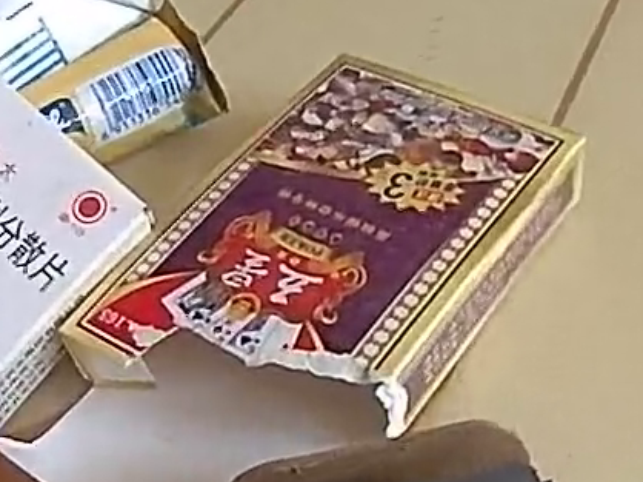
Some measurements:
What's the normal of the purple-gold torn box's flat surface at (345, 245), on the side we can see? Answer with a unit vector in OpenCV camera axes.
x=-0.14, y=-0.67, z=-0.73
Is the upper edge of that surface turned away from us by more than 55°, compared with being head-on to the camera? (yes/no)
No.
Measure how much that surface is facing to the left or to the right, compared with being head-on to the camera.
9° left.
